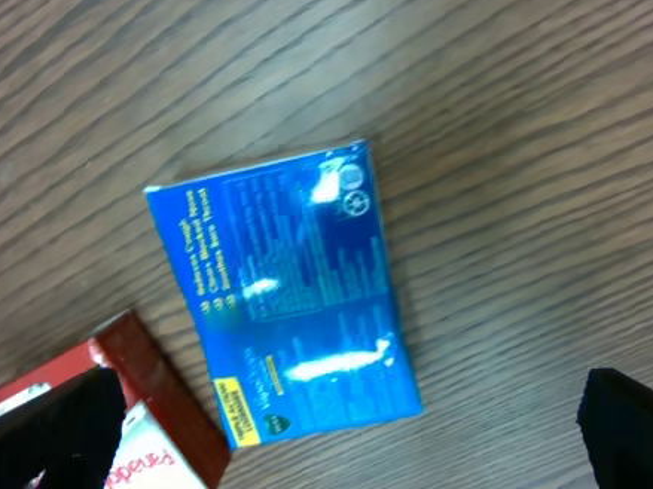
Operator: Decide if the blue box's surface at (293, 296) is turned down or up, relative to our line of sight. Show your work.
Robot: Normal (right, down, forward): x=-0.08, y=0.30, z=-0.95
Result: Down.
